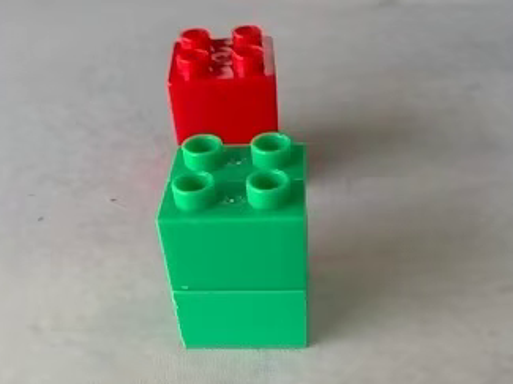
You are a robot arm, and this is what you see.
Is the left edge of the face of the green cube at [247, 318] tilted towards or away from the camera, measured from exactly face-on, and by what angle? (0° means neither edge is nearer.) Away from the camera by 4 deg
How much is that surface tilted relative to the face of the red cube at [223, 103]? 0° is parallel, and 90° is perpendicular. 13 deg
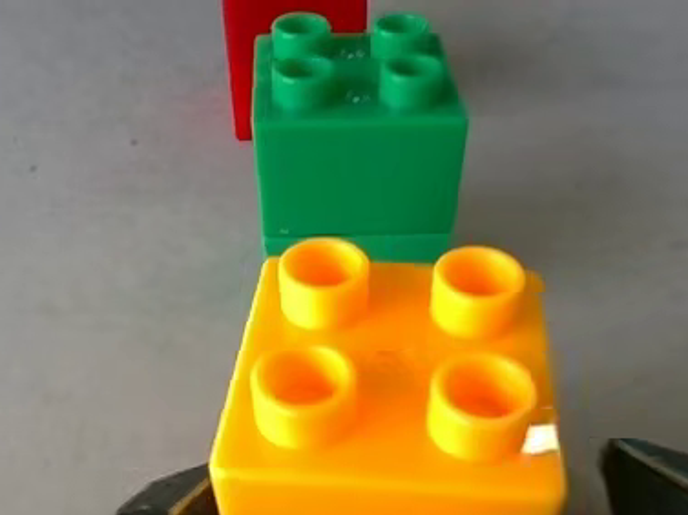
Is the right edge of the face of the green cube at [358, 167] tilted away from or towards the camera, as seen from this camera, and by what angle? Away from the camera by 6 deg
